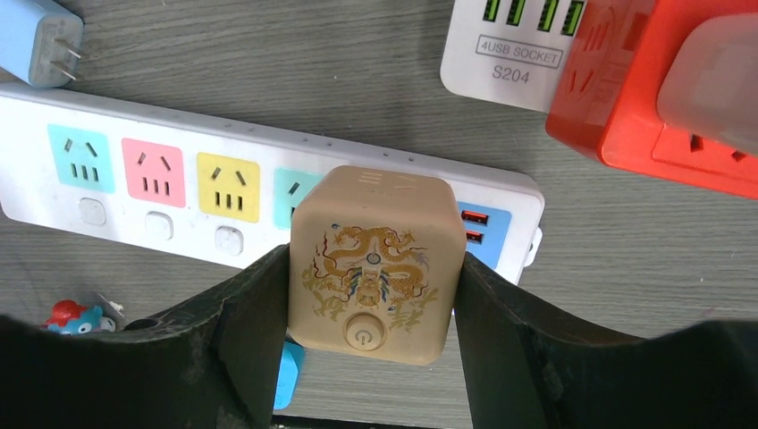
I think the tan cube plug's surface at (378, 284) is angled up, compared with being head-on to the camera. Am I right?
no
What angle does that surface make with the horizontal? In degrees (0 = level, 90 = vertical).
11°
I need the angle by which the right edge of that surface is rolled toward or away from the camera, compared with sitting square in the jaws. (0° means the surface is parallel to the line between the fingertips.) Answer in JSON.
{"direction": "toward", "degrees": 5}
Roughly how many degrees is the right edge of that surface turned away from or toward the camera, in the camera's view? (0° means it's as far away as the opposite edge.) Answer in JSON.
{"direction": "toward", "degrees": 6}
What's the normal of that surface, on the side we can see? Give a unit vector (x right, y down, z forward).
x=-0.10, y=0.22, z=-0.97
